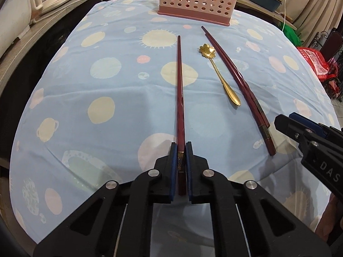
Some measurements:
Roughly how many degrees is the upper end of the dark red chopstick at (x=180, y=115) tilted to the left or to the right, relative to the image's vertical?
To the left by 1°

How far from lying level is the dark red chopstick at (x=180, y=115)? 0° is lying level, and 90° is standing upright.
1°

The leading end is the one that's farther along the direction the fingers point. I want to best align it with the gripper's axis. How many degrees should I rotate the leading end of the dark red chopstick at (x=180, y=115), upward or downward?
Turn it downward by 43°

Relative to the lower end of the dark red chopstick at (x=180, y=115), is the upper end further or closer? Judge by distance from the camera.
Further

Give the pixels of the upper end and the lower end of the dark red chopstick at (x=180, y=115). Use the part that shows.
(x=178, y=35) and (x=182, y=195)

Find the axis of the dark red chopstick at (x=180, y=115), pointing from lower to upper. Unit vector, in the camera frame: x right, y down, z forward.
(0.01, -0.91, 0.41)

